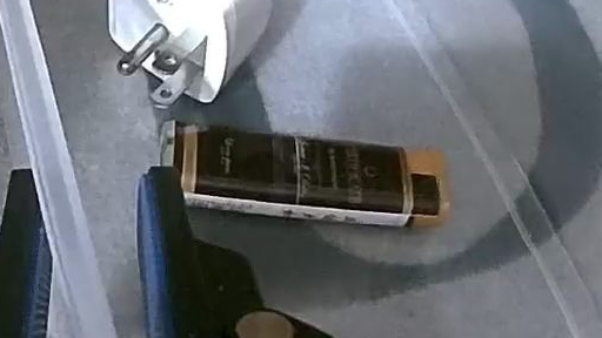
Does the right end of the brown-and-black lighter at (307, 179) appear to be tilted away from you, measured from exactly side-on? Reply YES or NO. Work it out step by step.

Ends: right (448, 195); left (166, 160)
Axis, left to right (right, down, forward): x=0.95, y=0.14, z=0.29
Result: YES

